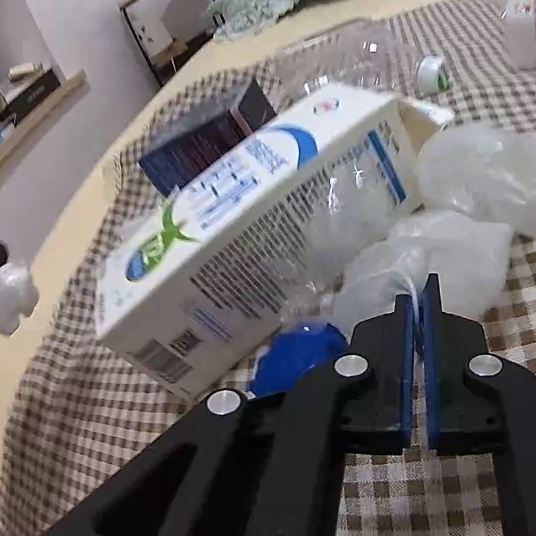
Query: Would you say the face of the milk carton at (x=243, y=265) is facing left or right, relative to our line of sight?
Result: Right.
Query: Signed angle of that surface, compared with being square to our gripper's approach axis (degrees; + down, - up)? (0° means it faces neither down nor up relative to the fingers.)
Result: 7
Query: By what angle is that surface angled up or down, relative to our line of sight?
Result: Down by 28 deg.
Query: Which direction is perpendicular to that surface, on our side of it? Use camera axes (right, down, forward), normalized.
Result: [0.30, 0.46, -0.83]
